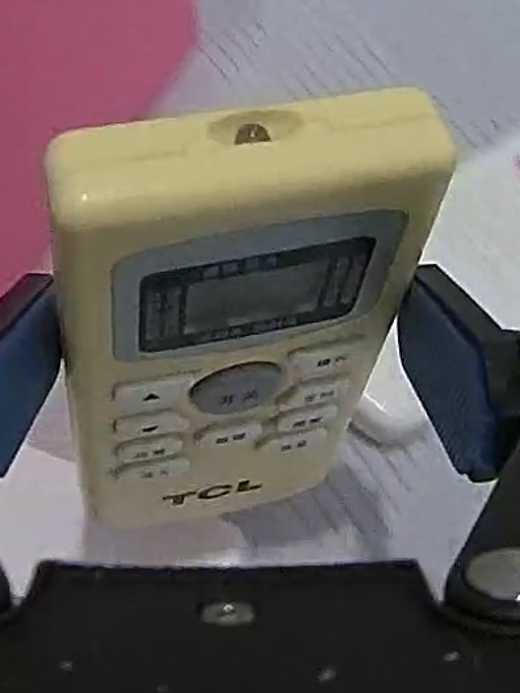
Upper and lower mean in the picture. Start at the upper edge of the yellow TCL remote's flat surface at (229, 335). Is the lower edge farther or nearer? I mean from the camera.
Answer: Farther.
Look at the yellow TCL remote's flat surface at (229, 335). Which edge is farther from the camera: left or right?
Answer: The right edge.
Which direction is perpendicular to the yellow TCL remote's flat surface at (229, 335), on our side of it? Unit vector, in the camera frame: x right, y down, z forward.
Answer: x=0.25, y=0.82, z=-0.51
